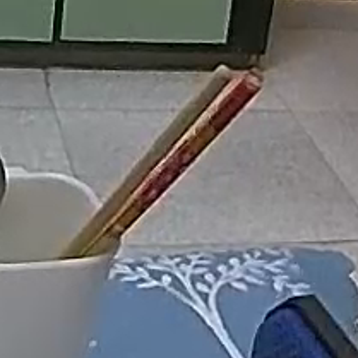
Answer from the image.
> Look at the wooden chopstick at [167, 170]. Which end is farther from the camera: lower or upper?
The lower end
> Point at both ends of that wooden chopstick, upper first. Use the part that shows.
[259, 74] and [73, 264]
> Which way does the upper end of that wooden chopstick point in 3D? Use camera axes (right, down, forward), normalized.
x=0.62, y=-0.62, z=-0.48
